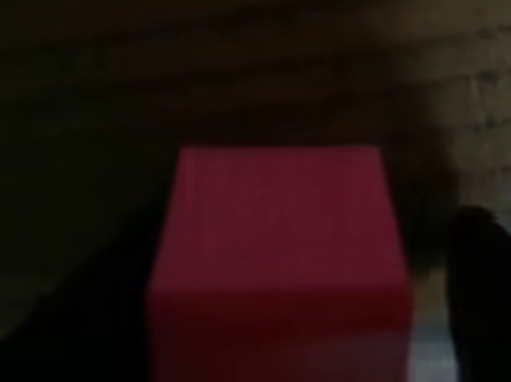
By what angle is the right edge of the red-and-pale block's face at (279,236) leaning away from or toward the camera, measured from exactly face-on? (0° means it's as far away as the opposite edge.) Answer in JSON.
{"direction": "away", "degrees": 2}
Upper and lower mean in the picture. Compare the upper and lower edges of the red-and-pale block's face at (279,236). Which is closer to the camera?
lower
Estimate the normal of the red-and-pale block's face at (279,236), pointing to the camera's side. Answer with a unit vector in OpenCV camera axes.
x=0.01, y=-0.79, z=-0.61
